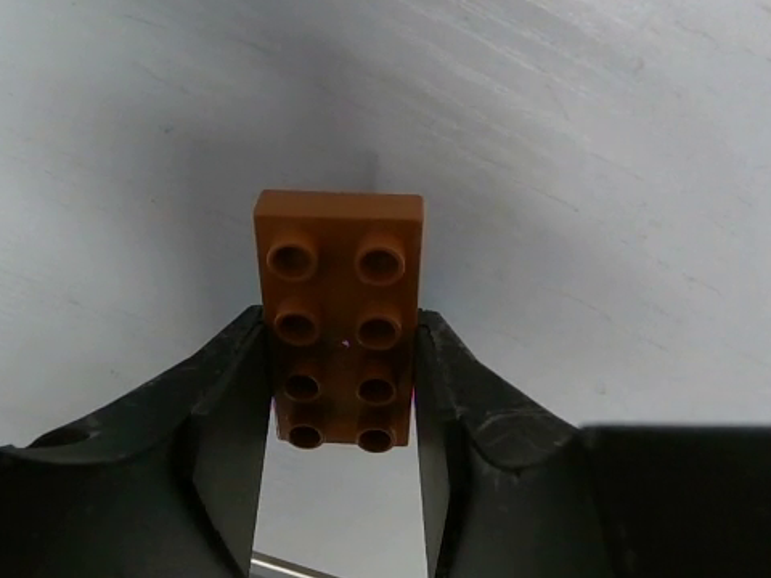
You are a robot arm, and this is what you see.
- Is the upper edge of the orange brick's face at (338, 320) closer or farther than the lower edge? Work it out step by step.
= Normal (right, down, forward): (-0.01, 0.60, -0.80)
Result: Closer.
